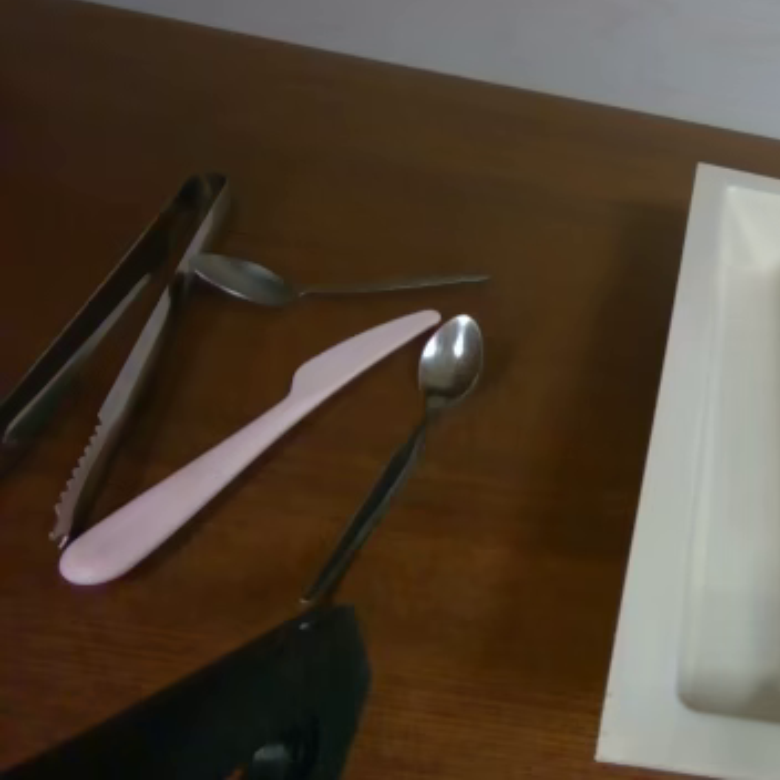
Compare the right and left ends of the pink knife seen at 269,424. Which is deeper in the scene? Right
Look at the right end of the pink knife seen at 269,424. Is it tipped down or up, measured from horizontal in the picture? Up
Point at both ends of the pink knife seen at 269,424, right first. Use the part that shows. 424,299 and 74,582
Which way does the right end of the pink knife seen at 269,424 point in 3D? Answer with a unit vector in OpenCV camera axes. (0.59, -0.58, 0.56)
